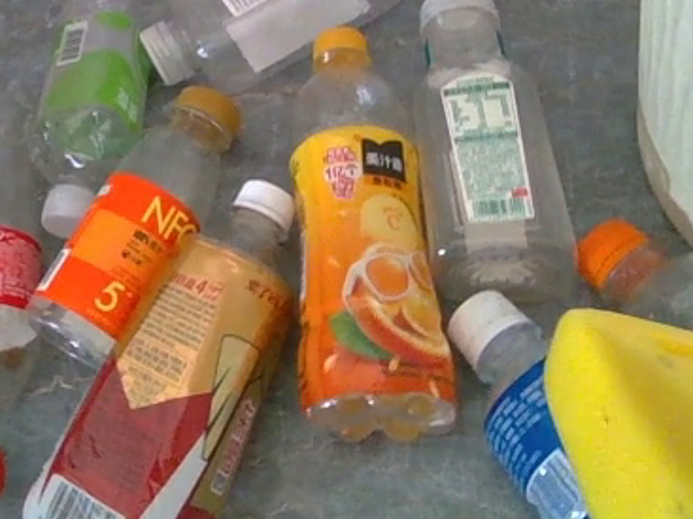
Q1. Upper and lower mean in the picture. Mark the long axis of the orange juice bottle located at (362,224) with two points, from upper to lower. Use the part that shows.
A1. (343,29) and (382,441)

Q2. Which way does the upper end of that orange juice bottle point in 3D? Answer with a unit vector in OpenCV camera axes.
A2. [-0.05, -0.90, 0.44]

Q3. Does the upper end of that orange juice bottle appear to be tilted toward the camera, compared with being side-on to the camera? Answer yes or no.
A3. No.

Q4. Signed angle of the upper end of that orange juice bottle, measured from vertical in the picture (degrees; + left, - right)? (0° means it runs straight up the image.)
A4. 6

